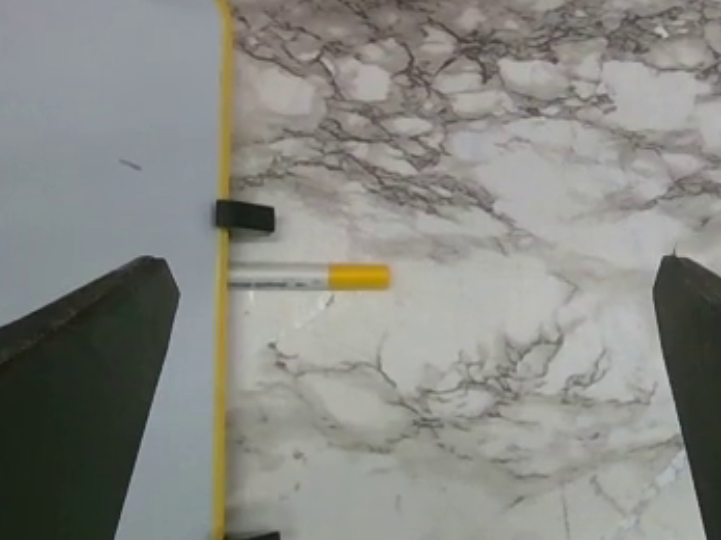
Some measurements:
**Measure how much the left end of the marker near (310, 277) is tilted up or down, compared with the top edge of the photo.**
0°

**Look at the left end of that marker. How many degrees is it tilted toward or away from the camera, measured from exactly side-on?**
0°

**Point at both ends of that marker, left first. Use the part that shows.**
(229, 277) and (389, 276)

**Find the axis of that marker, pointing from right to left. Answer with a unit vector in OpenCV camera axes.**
[-1.00, 0.00, -0.06]

